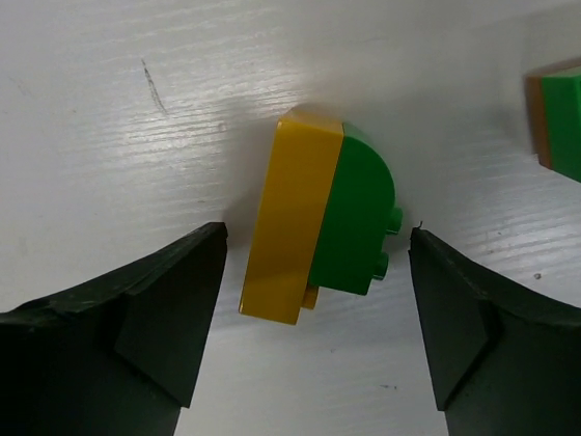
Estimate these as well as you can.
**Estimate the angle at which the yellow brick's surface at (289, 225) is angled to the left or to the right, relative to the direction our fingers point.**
2 degrees left

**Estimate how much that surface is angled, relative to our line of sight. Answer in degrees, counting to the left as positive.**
8

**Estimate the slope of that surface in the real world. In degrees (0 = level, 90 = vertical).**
2 degrees

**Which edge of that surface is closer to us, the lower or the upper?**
upper

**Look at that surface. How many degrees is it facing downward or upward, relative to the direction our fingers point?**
36 degrees up

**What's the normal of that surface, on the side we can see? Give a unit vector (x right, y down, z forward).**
(-0.13, 0.32, -0.94)

